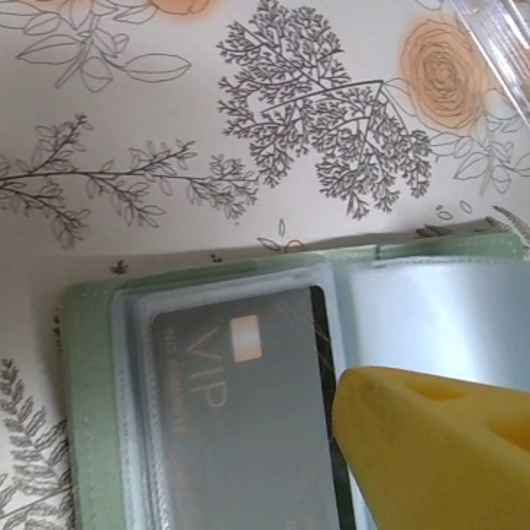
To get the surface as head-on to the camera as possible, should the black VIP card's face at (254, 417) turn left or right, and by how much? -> Turn it 31 deg left
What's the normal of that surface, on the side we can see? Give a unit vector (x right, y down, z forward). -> (0.52, 0.05, -0.85)
